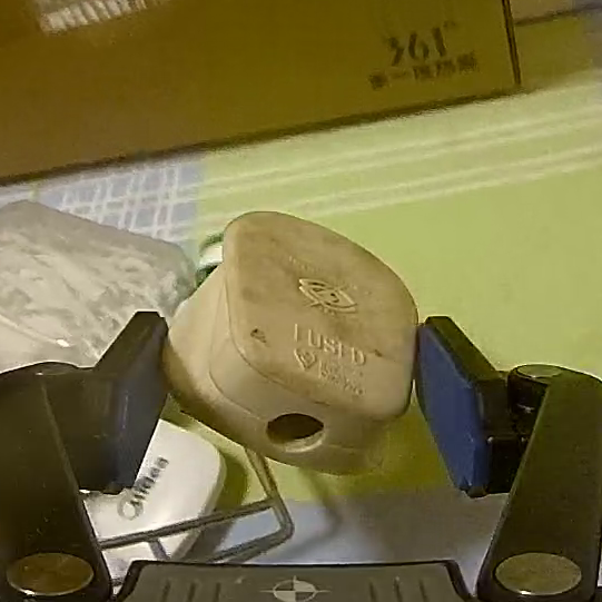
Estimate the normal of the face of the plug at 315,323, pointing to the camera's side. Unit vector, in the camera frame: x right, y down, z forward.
[0.44, -0.60, -0.67]
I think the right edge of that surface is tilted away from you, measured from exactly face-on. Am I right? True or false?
True.
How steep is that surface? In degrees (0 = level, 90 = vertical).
44 deg.
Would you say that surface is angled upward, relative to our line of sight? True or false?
True.
